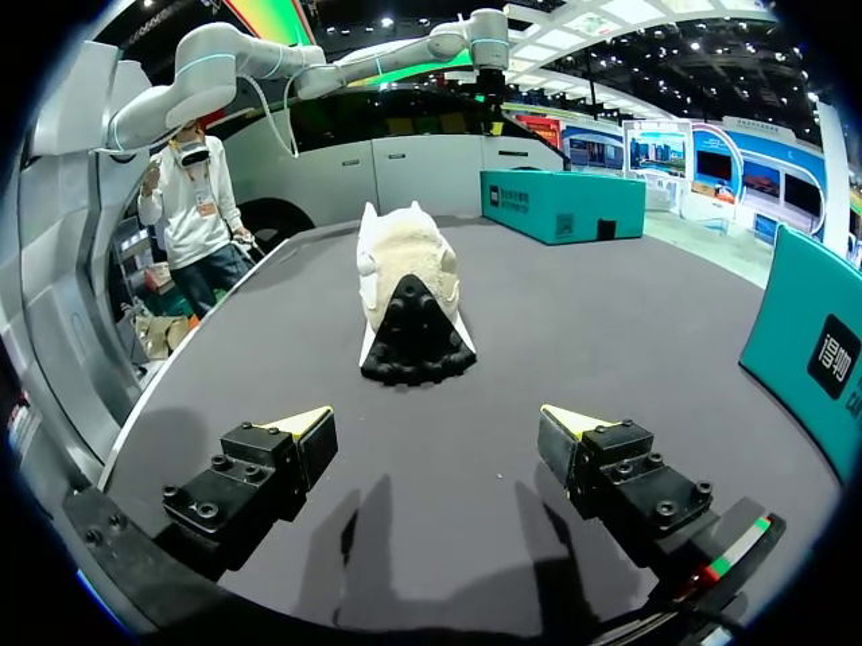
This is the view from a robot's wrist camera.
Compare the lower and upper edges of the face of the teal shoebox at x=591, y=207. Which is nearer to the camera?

The upper edge.

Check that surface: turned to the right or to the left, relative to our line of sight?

To the right.

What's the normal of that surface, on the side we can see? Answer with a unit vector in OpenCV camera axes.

[0.19, 0.49, -0.85]

